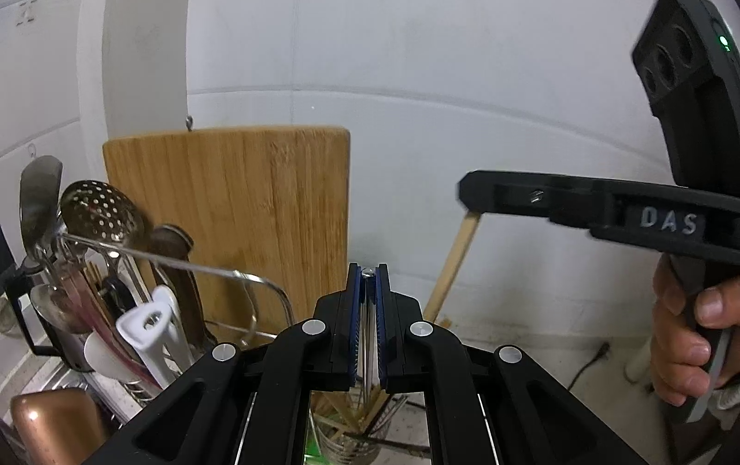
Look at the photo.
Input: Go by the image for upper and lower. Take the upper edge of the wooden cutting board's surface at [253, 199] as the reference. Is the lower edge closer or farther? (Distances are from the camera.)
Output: Farther.
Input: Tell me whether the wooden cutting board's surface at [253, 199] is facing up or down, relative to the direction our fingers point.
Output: Down.
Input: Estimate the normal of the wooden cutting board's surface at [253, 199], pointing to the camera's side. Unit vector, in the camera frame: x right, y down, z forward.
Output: (0.00, 0.51, -0.86)
